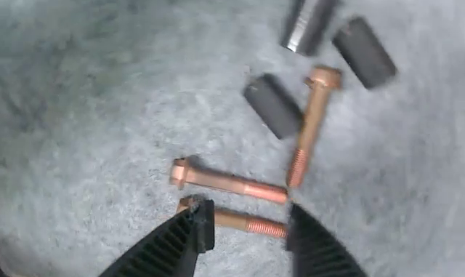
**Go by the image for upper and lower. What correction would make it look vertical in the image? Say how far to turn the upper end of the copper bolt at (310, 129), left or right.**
Turn it left by 15°.

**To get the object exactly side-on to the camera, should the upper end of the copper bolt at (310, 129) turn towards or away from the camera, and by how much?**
Turn it away from the camera by 24°.

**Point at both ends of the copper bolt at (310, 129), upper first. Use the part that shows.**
(327, 67) and (294, 188)

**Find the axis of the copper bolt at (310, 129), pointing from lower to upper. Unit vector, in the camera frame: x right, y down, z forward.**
(0.12, -0.88, -0.45)

